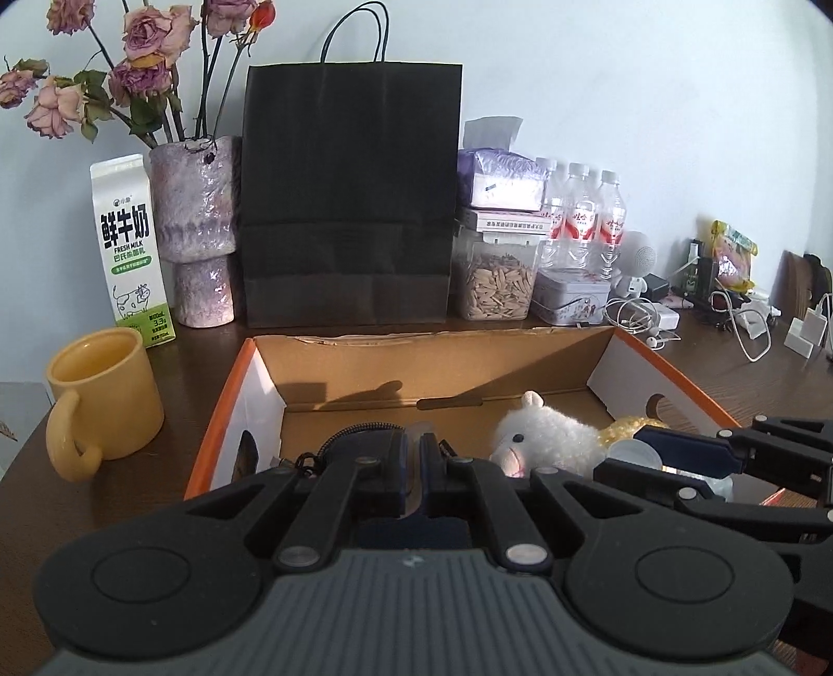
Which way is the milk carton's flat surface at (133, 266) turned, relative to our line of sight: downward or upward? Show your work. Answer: Normal (right, down, forward): x=0.74, y=0.31, z=-0.60
Result: Down.
